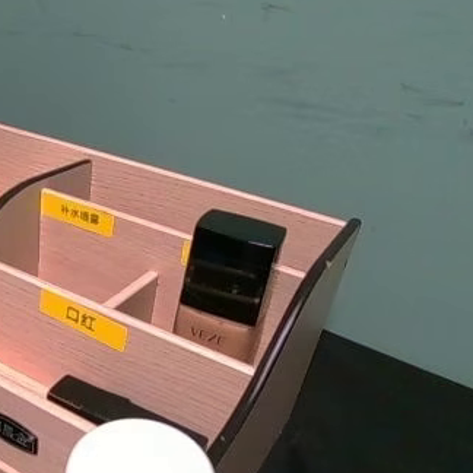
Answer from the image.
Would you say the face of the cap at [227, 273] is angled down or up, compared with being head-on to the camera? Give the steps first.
Normal (right, down, forward): x=-0.23, y=0.34, z=-0.91
Result: Down

